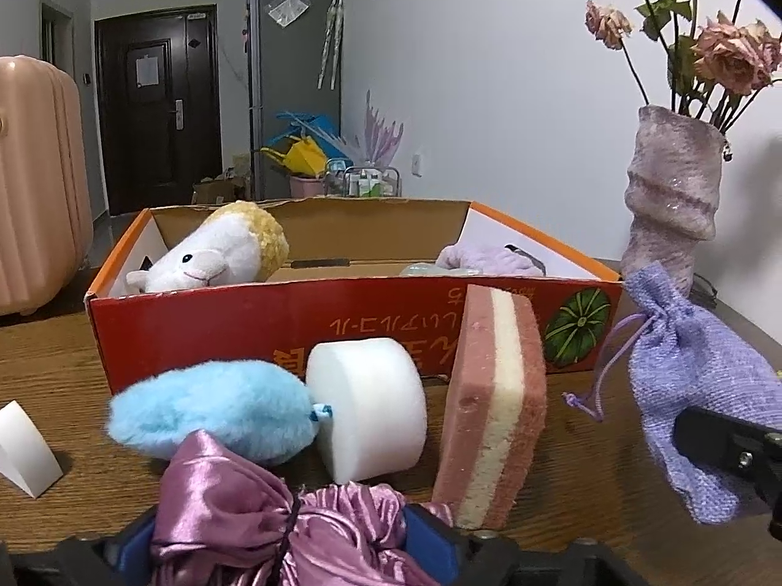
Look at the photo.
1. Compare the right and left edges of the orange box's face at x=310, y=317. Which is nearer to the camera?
Left.
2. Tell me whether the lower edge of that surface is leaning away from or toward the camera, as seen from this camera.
Away.
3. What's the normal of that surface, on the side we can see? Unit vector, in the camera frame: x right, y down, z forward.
[0.34, 0.41, -0.85]
